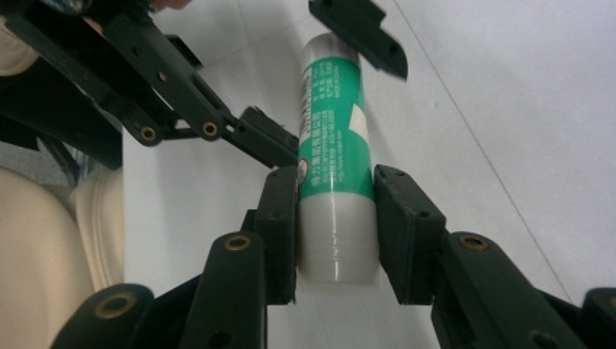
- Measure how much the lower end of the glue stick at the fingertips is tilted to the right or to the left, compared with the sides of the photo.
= 3 deg to the right
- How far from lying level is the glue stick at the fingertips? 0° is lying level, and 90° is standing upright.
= 7 deg
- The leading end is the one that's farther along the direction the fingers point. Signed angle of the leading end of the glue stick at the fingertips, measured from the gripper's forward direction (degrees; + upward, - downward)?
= 45
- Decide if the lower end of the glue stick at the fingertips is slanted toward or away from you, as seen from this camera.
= toward me
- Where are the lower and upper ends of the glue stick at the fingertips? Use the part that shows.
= (x=342, y=284) and (x=331, y=33)
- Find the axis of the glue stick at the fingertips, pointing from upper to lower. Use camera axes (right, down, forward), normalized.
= [0.00, 0.89, -0.46]
